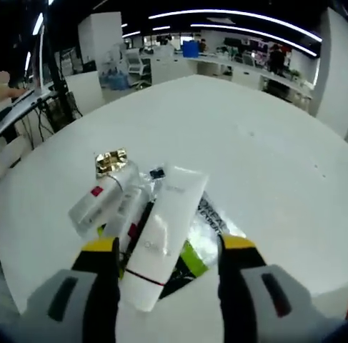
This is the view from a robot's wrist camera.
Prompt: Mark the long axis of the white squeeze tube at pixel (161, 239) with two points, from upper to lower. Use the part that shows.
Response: (188, 167) and (132, 306)

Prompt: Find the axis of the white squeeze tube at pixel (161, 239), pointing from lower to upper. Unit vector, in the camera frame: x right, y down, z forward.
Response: (0.30, -0.67, 0.67)

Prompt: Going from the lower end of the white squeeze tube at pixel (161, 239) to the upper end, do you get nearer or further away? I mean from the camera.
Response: Further away

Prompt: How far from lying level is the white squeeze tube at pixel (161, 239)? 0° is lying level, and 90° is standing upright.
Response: 3°

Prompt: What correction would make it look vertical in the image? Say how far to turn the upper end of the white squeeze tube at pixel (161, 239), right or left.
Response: Turn it left by 22°

